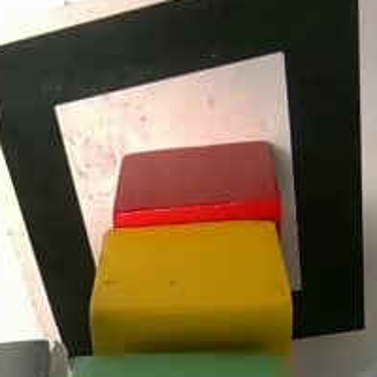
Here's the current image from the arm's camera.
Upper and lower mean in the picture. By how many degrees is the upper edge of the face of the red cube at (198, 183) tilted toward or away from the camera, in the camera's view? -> Away from the camera by 66°
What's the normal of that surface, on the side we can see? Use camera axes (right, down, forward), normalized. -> x=-0.07, y=-0.91, z=-0.40
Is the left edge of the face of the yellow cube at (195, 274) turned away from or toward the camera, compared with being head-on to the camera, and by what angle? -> Away from the camera by 5°
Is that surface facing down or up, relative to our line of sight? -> Up
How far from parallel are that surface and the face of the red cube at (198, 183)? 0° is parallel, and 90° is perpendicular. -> 2°
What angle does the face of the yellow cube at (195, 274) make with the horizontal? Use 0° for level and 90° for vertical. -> 90°
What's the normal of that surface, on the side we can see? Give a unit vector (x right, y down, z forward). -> x=-0.05, y=-0.92, z=-0.38
